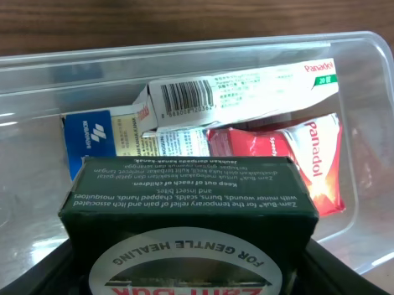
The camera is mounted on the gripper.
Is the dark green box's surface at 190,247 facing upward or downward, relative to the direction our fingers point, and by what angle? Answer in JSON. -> {"direction": "down", "degrees": 3}
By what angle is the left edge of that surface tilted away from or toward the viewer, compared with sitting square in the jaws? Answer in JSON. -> {"direction": "away", "degrees": 1}
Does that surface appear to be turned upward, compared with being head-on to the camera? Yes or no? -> No.
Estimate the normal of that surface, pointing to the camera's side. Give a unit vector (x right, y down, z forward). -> [0.03, 0.49, -0.87]
